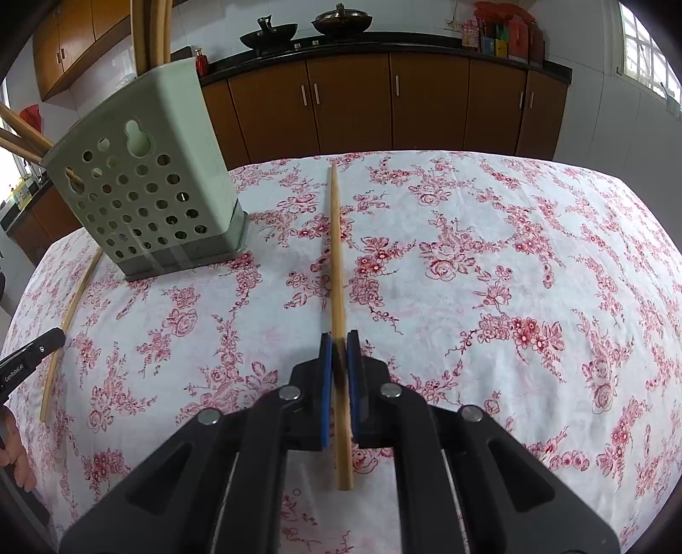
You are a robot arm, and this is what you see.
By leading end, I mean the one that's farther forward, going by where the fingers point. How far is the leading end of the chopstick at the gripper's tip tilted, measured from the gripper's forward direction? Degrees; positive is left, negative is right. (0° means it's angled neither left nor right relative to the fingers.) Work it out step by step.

Ends: upper [333, 163]; lower [344, 490]
Axis, lower to upper (right, down, forward): (-0.04, -0.77, 0.63)
Fingers: (-0.01, -0.25, 0.97)
Result: 2

